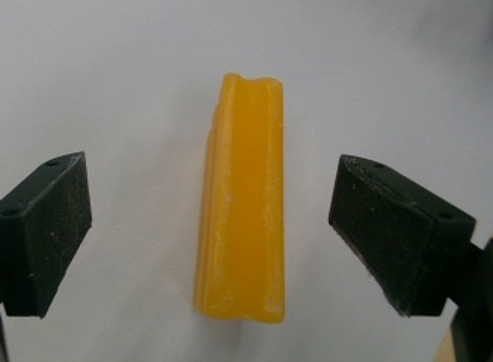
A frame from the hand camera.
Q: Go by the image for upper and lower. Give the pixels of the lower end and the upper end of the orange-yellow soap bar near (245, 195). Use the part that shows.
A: (240, 320) and (250, 74)
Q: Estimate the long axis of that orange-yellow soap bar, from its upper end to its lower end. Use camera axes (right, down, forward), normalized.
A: [-0.04, 0.94, -0.35]
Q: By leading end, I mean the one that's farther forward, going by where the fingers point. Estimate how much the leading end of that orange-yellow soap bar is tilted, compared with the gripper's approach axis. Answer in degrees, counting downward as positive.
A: -53
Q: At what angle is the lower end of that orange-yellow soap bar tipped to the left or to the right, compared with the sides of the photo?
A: Left by 2°.
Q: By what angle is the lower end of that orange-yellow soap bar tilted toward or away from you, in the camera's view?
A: Toward by 21°.
